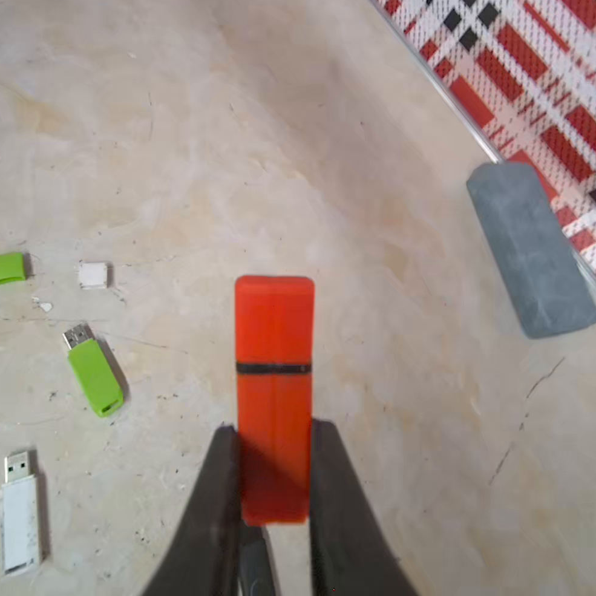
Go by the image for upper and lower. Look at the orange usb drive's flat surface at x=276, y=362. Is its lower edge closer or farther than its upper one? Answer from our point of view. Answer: Farther
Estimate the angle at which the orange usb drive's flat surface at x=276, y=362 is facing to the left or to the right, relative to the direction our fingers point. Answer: 0°
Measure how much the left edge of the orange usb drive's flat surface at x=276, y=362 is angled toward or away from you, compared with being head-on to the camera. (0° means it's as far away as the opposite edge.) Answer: Toward me by 1°
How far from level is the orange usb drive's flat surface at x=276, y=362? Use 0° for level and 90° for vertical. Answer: 37°
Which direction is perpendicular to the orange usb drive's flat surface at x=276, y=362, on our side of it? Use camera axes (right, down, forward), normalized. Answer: [0.06, 0.27, -0.96]
